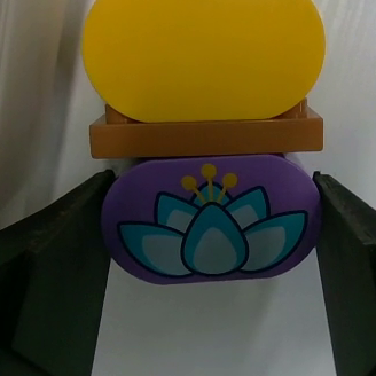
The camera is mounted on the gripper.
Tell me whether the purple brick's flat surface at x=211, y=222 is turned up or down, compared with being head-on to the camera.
Down
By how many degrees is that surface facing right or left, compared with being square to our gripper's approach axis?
4 degrees right
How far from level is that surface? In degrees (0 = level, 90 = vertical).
1 degree
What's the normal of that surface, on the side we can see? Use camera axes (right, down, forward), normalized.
x=-0.04, y=0.35, z=-0.94
